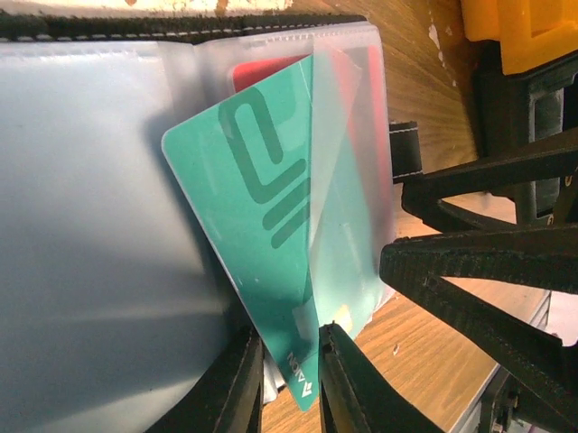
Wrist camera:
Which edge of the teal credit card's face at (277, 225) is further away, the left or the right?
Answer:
right
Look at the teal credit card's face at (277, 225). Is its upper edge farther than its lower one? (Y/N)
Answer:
N
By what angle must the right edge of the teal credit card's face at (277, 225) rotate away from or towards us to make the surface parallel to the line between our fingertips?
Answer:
turn it 45° towards us
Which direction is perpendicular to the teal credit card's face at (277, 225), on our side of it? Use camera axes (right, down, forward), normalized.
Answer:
x=0.70, y=0.12, z=-0.70
